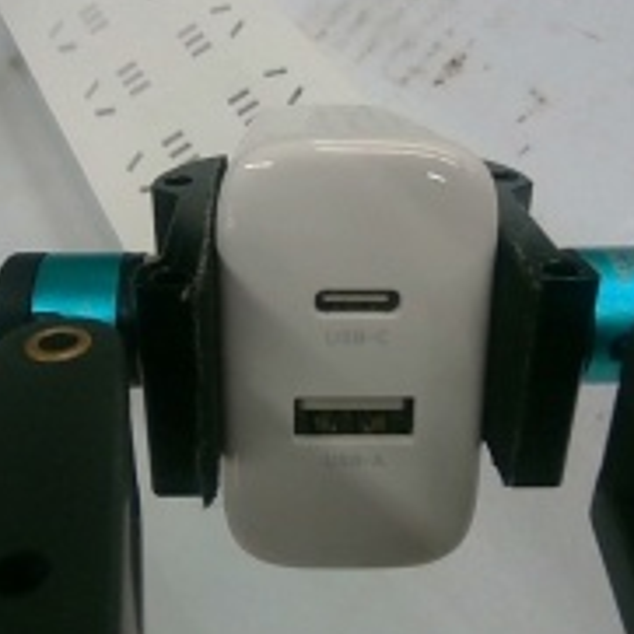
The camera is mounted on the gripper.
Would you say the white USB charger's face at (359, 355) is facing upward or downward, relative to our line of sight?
Down.
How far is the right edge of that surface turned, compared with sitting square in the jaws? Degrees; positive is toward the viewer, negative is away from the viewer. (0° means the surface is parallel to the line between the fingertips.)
2
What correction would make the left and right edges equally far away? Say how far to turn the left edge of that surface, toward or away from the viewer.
Turn it away from the viewer by 5°.
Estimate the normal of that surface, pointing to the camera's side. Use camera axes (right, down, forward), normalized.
(0.03, 0.30, -0.95)
